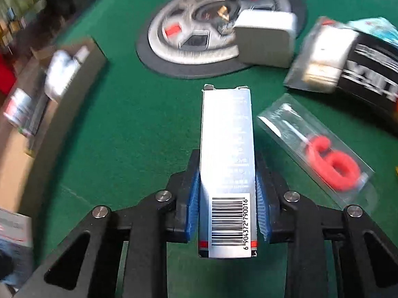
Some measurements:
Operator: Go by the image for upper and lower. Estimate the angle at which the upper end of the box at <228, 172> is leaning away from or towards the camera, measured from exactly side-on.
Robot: 13 degrees away
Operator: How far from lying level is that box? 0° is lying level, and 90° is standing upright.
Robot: 5 degrees
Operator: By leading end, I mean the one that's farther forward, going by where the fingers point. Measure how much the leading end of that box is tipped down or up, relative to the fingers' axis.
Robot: 45 degrees up
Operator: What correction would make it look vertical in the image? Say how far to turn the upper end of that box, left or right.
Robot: 0 degrees
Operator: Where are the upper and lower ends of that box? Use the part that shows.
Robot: <228, 84> and <227, 258>
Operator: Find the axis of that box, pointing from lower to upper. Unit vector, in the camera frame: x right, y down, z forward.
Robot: x=0.06, y=-0.96, z=0.28
